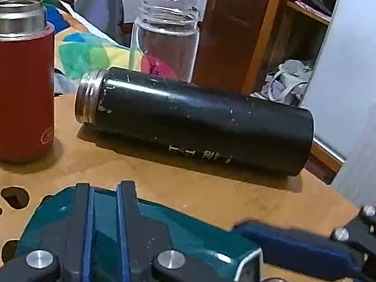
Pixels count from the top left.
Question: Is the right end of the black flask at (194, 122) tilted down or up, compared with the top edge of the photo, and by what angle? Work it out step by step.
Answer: Ends: right (310, 151); left (76, 94)
Result: Down by 14 degrees

